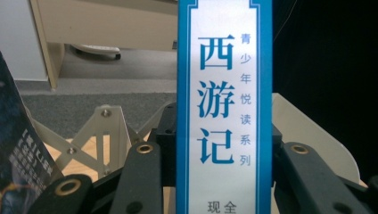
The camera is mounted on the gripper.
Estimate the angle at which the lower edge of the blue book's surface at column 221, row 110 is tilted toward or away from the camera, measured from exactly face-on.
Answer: away from the camera by 2 degrees
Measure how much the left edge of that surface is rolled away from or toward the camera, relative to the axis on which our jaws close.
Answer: away from the camera by 2 degrees
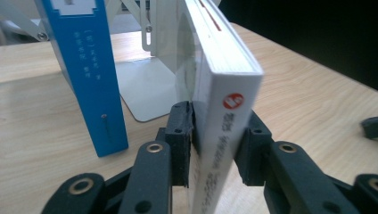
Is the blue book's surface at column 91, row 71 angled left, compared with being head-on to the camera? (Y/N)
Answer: N
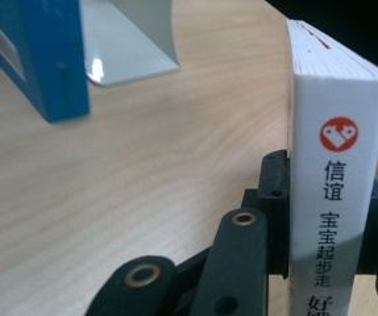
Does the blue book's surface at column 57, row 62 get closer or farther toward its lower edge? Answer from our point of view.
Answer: farther
